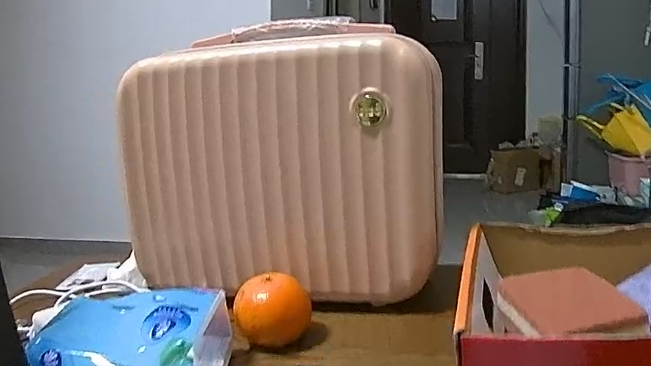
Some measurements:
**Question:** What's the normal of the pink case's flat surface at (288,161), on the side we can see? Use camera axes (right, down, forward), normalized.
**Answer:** (-0.28, 0.20, -0.94)

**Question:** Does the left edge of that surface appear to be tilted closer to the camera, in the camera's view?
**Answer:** no

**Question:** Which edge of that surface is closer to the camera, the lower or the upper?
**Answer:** upper

